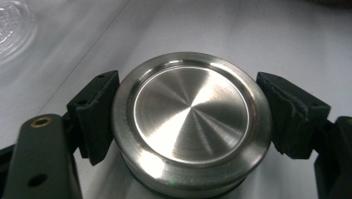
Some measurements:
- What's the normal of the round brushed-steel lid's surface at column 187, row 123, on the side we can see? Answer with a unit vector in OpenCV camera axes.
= [0.01, -0.54, -0.84]
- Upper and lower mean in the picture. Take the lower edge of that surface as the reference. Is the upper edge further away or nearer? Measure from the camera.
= further away
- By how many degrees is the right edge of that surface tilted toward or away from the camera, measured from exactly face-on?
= 4° away from the camera
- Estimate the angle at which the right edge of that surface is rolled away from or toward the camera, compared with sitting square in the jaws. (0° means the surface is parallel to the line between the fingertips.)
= 1° away from the camera
